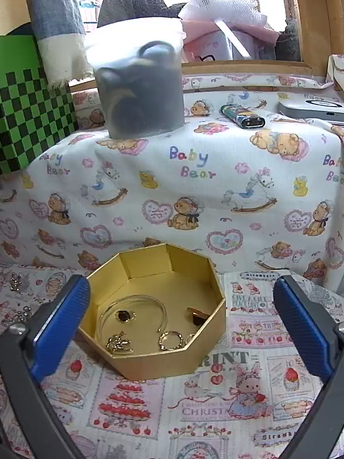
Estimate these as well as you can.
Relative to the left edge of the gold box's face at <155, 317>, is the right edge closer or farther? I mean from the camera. closer
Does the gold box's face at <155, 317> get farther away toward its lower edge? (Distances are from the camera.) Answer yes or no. no
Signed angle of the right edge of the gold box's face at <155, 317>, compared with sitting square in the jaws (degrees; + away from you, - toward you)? -8
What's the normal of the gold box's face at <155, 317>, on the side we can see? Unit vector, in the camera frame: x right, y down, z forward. [-0.15, -0.82, -0.56]
